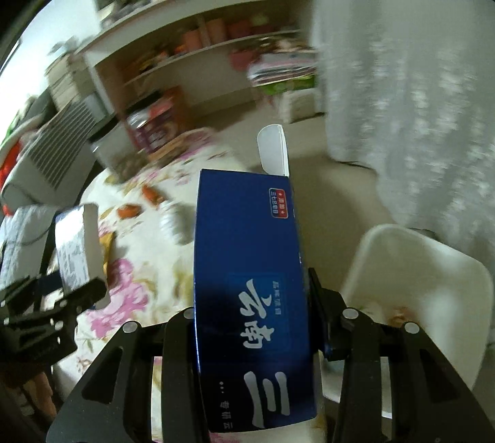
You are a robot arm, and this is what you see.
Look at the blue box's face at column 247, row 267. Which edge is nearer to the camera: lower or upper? lower
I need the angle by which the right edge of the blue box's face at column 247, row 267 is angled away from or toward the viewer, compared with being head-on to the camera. away by 7°
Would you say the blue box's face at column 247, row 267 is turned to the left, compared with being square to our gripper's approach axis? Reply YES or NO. NO
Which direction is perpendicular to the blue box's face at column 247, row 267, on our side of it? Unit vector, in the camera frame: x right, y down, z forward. [0.12, -0.48, -0.87]
